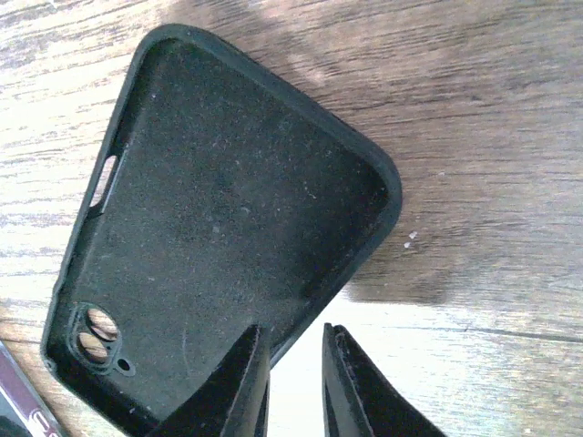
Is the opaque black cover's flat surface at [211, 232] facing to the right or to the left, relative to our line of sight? Left
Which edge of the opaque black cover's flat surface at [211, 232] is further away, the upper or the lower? Lower
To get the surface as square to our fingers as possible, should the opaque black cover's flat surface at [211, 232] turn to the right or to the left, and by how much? Turn it 15 degrees right
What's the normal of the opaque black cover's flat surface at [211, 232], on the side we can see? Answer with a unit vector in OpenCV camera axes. [-0.27, 0.37, -0.89]
